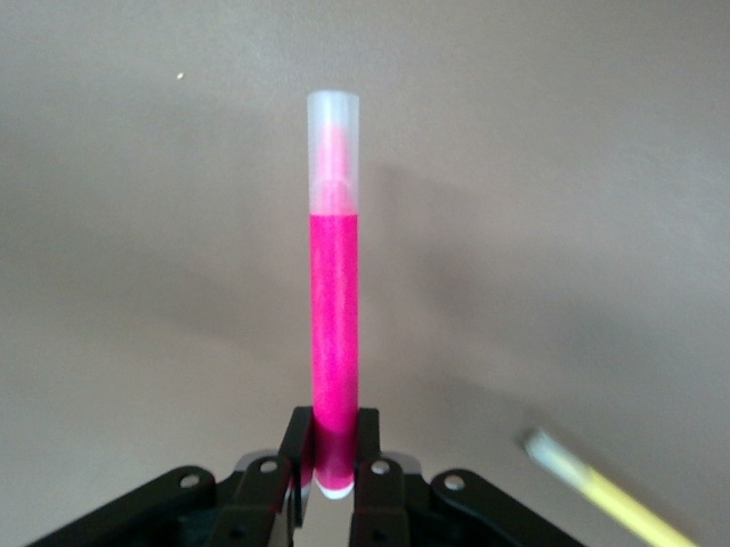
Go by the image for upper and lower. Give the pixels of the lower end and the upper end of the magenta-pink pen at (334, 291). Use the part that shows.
(335, 498) and (334, 91)
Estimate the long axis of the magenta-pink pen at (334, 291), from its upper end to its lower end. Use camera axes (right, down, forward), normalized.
x=-0.01, y=0.99, z=0.16
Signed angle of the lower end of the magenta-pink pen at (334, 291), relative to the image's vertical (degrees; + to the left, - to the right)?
0
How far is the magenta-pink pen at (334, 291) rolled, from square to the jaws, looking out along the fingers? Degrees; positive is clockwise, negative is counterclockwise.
1
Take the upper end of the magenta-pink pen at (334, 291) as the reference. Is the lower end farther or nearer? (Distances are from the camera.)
Farther.
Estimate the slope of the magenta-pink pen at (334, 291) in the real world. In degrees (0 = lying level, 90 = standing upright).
4 degrees.
